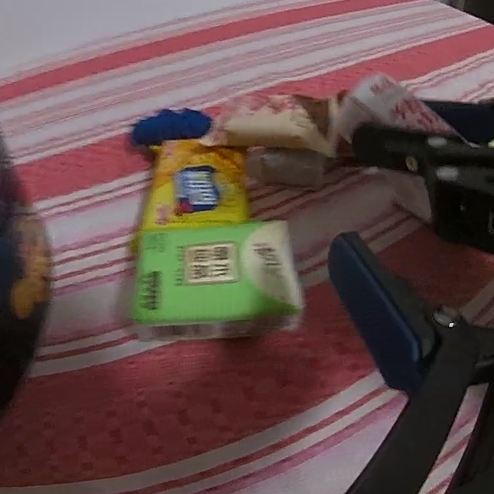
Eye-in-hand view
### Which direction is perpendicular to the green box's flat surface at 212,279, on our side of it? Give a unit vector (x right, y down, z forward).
x=-0.03, y=-0.52, z=-0.85

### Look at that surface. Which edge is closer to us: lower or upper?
lower

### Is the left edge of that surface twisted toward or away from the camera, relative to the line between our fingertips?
away

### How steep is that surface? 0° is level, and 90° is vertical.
5 degrees

